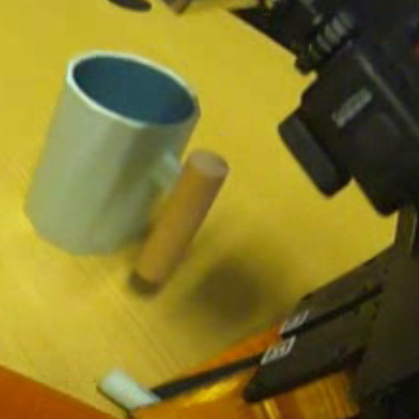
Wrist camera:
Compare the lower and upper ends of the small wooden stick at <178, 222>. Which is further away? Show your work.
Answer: Ends: upper <212, 152>; lower <139, 290>
Axis, lower to upper (right, down, forward): x=0.37, y=-0.74, z=-0.55
Result: the lower end
